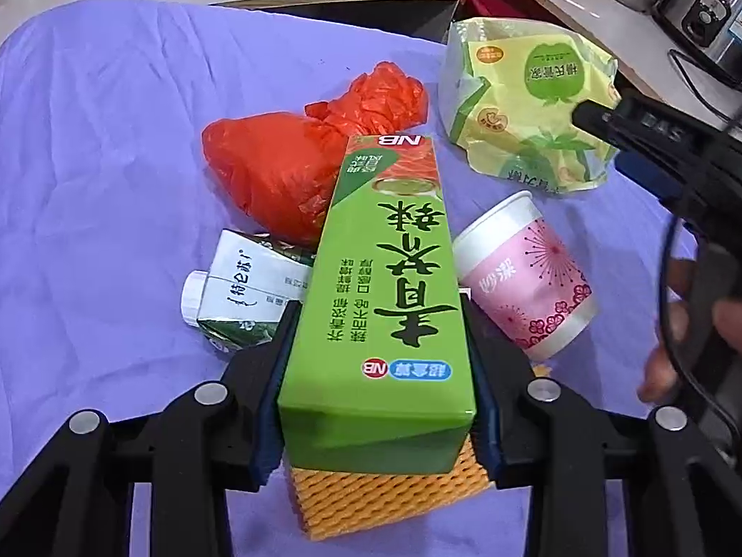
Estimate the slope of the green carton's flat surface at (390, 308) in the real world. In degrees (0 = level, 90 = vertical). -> 26 deg
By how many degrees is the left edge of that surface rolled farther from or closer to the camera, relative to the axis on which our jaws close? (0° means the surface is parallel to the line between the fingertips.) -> 1 deg farther
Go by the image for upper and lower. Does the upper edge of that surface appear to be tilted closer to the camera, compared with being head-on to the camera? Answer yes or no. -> No
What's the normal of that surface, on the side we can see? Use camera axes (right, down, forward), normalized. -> x=-0.01, y=-0.75, z=-0.66
